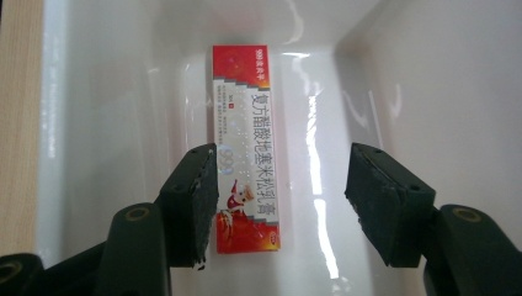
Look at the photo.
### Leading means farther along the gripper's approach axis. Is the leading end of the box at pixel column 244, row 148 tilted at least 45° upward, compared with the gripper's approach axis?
Yep

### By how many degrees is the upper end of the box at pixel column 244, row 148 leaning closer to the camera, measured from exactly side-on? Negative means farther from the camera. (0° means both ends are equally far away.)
-12

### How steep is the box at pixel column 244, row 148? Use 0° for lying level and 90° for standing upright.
2°

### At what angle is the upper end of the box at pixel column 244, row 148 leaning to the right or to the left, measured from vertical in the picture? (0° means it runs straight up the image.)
3° left

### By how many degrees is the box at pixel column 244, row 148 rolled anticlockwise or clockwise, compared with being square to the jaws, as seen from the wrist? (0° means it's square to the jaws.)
4° anticlockwise

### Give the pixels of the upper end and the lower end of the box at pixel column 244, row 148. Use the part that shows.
column 239, row 45 and column 248, row 252

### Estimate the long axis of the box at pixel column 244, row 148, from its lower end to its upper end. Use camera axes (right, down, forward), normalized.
(-0.06, -0.98, 0.18)

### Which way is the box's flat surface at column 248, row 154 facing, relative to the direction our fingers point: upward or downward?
Up

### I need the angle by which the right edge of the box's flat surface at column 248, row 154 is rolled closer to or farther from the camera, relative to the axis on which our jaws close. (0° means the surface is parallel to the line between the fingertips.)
2° farther

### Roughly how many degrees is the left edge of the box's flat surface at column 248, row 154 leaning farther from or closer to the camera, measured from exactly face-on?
0°

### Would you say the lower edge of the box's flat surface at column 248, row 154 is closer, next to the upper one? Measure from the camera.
Yep

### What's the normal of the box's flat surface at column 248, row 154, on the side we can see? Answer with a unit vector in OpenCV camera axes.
(0.04, -0.18, -0.98)

